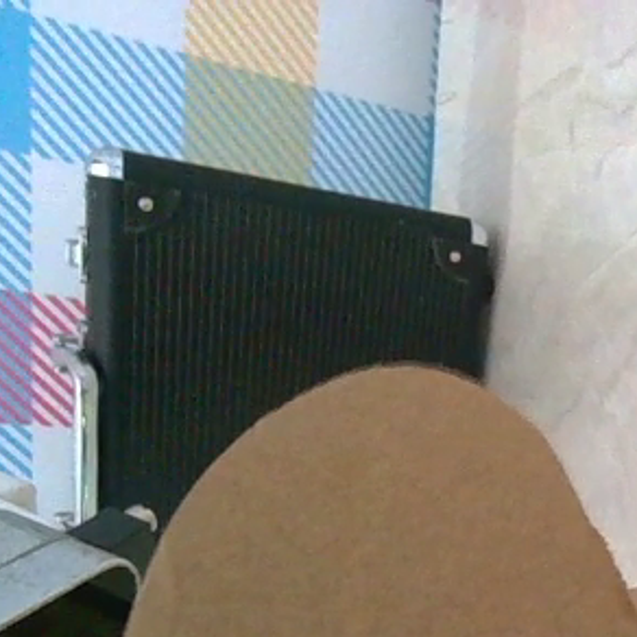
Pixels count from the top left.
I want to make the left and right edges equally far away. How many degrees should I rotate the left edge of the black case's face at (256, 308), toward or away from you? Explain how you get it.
Normal (right, down, forward): (0.25, 0.07, -0.97)
Result: turn it 11° away from me
